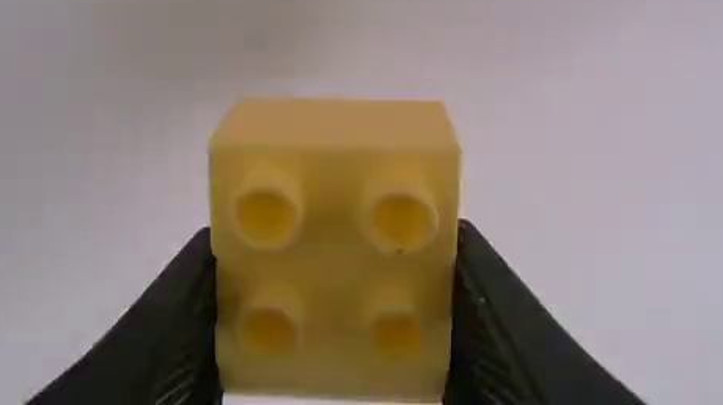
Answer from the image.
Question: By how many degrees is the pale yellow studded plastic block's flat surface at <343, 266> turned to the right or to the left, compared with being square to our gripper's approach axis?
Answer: 0 degrees

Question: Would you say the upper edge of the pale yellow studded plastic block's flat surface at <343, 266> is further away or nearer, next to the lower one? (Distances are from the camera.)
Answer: nearer

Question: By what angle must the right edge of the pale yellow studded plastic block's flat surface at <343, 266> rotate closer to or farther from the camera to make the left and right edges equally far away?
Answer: 0 degrees

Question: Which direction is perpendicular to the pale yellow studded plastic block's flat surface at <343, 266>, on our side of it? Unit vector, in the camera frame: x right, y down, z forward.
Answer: x=0.03, y=0.35, z=-0.94

